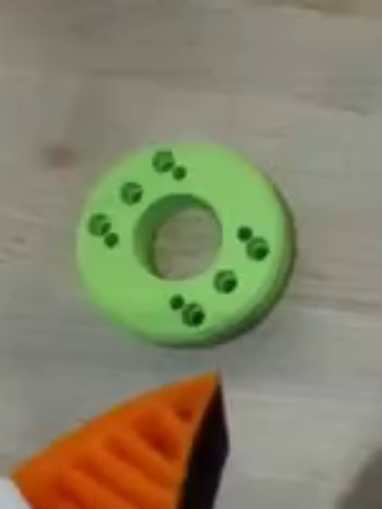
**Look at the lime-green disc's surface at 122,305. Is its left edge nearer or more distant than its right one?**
More distant

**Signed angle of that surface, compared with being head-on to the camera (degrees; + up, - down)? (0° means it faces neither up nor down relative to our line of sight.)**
13

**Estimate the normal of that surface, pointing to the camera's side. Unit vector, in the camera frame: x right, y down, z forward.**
(-0.28, -0.26, -0.93)

